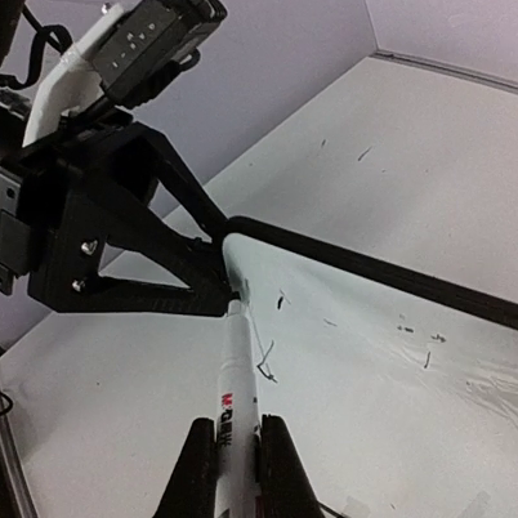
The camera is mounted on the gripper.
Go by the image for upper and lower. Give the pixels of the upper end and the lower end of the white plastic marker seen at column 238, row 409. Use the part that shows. column 239, row 300 and column 237, row 517
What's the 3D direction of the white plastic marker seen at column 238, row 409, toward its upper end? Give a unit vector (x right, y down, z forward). x=-0.03, y=-0.47, z=0.88
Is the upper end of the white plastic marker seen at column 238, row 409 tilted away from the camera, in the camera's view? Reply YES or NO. YES
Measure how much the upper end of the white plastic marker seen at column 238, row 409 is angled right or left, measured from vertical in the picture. Right by 1 deg
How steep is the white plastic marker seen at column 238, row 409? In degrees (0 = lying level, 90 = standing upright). 19 deg
